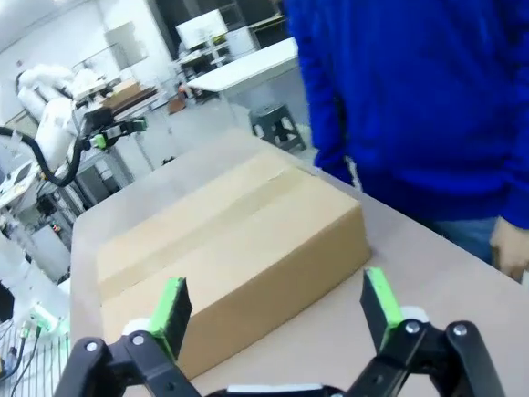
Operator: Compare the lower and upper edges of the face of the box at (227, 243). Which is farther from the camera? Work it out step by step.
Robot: Normal (right, down, forward): [-0.32, -0.78, -0.54]
Result: Upper
